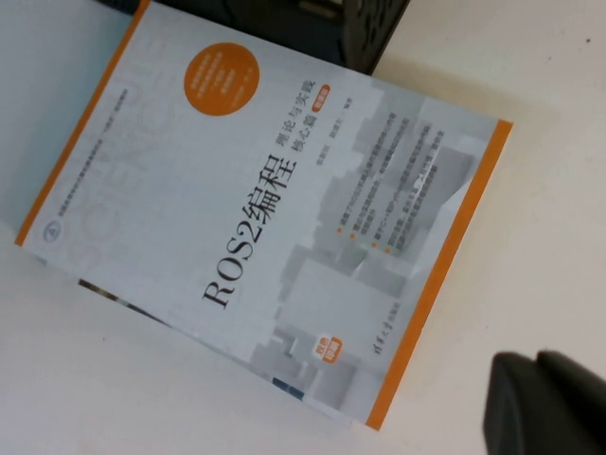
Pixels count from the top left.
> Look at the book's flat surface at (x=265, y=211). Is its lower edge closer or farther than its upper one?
closer
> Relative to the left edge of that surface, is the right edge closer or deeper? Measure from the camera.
closer
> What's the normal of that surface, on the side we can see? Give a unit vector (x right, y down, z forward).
[-0.21, -0.25, -0.95]
